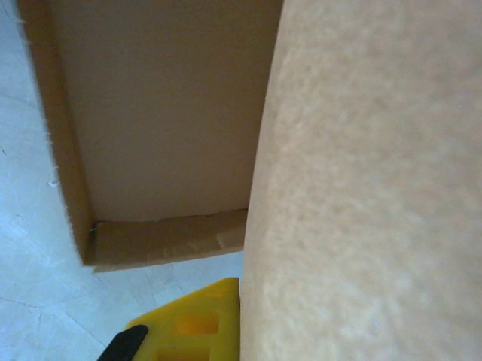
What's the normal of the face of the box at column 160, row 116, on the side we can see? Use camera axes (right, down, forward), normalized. [0.24, 0.54, -0.81]
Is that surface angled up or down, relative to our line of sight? Down.
